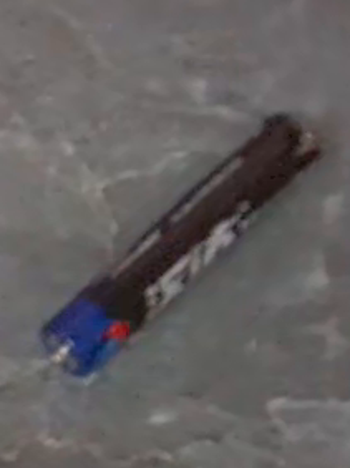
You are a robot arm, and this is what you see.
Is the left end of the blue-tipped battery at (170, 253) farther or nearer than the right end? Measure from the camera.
Nearer

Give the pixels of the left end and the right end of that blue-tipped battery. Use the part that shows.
(55, 363) and (302, 126)

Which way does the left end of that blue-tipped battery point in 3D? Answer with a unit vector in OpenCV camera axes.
x=-0.67, y=0.64, z=-0.37

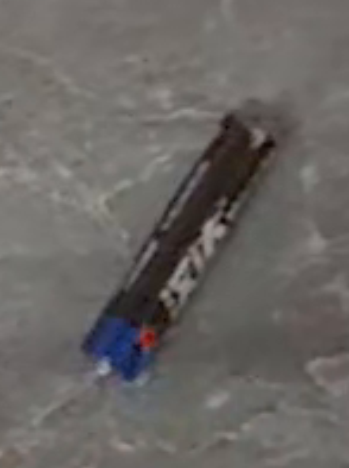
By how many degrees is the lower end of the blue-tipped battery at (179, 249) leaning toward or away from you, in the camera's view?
Toward by 10 deg

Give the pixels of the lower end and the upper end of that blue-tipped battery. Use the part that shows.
(105, 374) and (256, 119)

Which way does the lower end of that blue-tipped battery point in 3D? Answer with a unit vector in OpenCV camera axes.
x=-0.51, y=0.84, z=-0.18

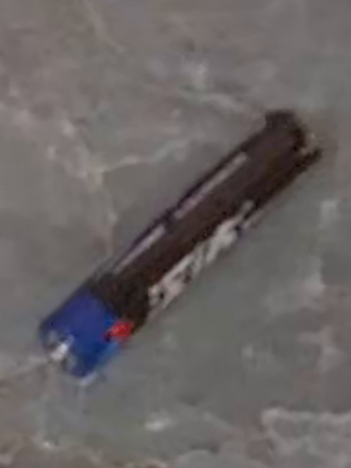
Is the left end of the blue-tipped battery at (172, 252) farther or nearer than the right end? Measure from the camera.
Nearer

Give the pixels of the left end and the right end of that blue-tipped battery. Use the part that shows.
(56, 366) and (304, 125)

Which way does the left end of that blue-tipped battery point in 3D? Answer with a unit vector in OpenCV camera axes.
x=-0.66, y=0.62, z=-0.41

